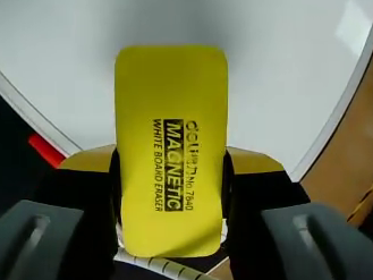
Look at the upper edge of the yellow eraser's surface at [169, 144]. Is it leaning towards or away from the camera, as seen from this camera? Towards.
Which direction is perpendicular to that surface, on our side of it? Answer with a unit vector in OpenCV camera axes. x=0.16, y=0.13, z=-0.98
